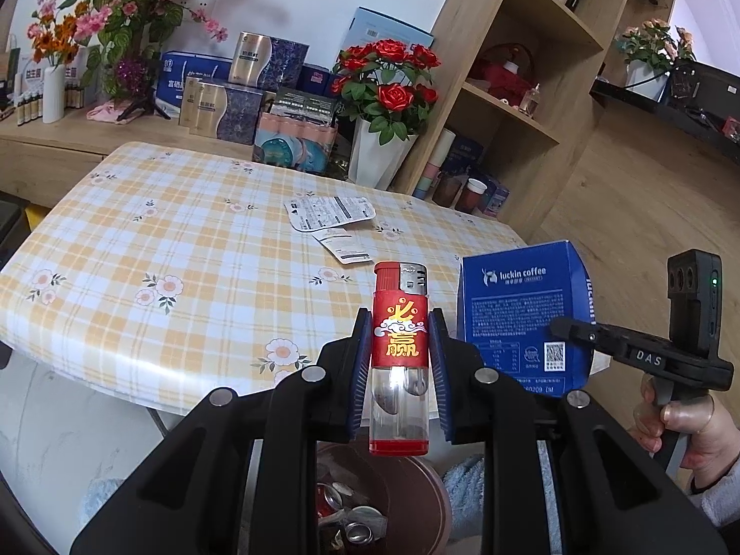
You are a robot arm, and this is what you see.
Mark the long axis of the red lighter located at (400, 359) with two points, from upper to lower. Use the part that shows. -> (401, 262) and (397, 455)
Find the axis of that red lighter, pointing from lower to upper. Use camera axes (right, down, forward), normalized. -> (0.07, -0.88, 0.46)
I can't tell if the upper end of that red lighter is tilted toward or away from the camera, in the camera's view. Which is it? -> away from the camera
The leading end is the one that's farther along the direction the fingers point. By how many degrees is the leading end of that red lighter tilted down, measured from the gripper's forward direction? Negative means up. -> -40
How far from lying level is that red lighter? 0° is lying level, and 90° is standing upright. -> 23 degrees
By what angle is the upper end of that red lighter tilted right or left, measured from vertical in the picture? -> 1 degree right
